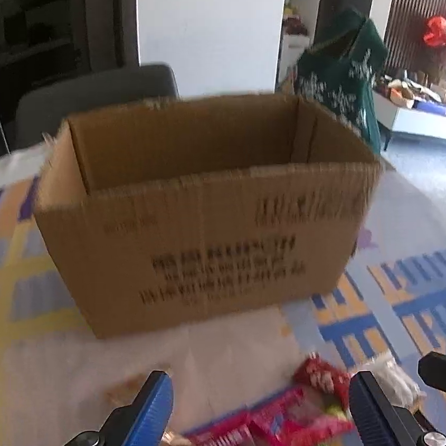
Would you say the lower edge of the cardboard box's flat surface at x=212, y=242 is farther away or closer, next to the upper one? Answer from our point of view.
farther away
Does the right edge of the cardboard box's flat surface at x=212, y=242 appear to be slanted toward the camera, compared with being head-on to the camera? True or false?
false
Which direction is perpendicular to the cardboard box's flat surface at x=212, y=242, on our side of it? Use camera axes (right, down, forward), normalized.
[0.21, 0.65, -0.73]
